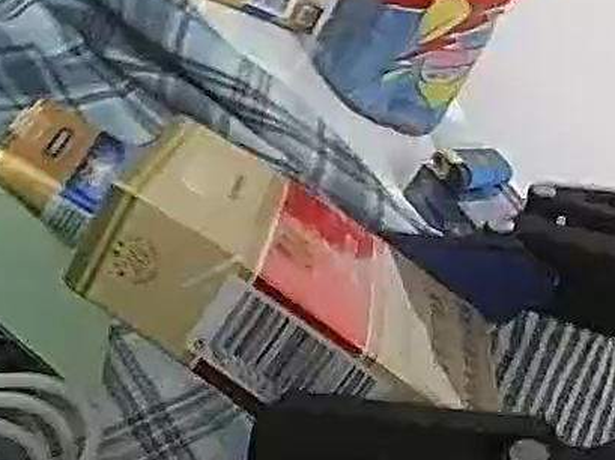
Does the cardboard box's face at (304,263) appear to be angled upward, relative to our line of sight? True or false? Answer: True.
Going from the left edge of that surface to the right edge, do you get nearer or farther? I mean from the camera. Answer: Farther.
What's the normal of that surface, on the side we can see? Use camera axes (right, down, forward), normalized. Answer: [0.55, -0.77, -0.32]
